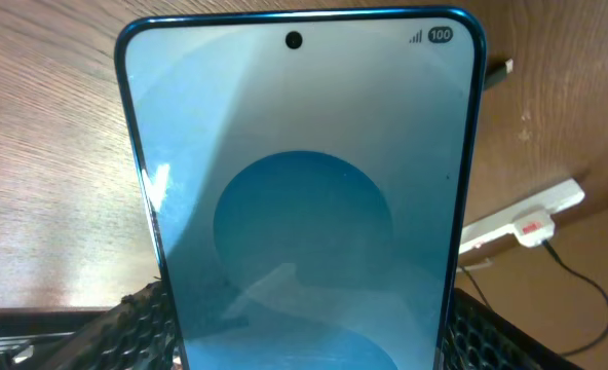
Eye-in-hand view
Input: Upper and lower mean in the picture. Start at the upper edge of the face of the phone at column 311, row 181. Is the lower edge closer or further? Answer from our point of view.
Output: further
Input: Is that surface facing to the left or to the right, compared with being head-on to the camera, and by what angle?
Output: 4° left
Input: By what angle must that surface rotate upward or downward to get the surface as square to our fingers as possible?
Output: turn it 6° down
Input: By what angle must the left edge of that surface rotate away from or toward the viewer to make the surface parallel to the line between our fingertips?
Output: turn it 3° toward the viewer
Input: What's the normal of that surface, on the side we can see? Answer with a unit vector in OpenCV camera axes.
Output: [-0.08, 0.34, -0.94]
